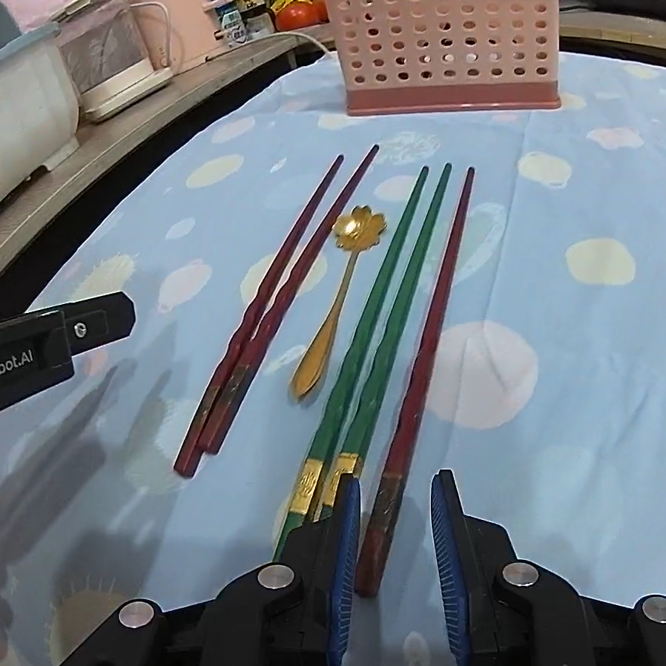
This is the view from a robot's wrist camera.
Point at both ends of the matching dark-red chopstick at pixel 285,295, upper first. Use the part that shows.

378,146 and 205,451

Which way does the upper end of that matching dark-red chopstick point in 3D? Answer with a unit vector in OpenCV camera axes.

(0.32, -0.74, 0.59)

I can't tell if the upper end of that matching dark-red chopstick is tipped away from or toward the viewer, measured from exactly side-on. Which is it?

Away

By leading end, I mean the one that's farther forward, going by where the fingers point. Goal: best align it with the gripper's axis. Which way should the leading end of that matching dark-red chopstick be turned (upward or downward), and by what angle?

Turn it 40° down

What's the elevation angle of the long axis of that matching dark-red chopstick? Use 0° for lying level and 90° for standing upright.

1°

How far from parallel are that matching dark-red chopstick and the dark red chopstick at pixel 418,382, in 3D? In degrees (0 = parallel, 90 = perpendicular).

1°

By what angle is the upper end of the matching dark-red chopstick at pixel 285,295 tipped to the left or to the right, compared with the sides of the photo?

29° right

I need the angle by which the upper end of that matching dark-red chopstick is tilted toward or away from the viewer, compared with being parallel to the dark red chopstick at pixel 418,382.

1° toward

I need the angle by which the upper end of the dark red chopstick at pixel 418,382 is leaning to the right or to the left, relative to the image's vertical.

14° right

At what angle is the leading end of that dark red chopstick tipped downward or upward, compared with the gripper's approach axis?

39° up

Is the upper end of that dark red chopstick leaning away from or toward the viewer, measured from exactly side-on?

Away

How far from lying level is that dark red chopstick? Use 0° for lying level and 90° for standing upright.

1°

